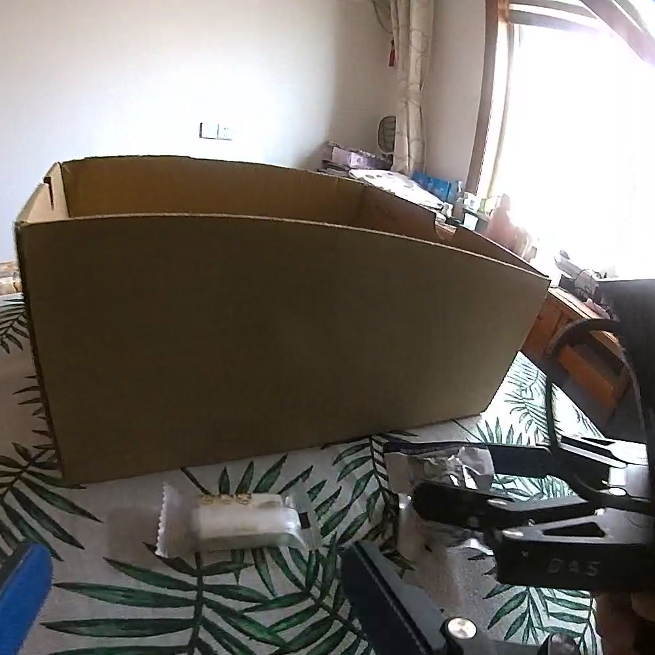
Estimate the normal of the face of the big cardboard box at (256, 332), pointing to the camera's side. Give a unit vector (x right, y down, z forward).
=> [0.49, 0.53, -0.69]
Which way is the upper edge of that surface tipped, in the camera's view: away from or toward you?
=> toward me
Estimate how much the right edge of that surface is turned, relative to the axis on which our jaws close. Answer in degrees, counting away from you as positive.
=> 15
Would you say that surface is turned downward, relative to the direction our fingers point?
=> yes
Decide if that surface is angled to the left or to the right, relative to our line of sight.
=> to the right
